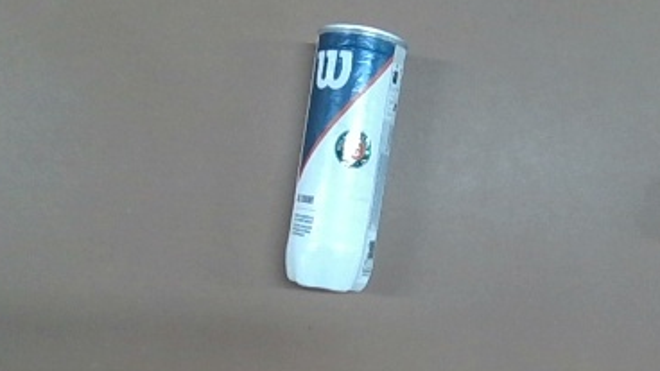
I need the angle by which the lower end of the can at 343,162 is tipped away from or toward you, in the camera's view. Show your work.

Ends: lower 323,289; upper 364,26
Axis, upper to lower (right, down, forward): [-0.16, 0.99, -0.02]
Result: toward by 3°

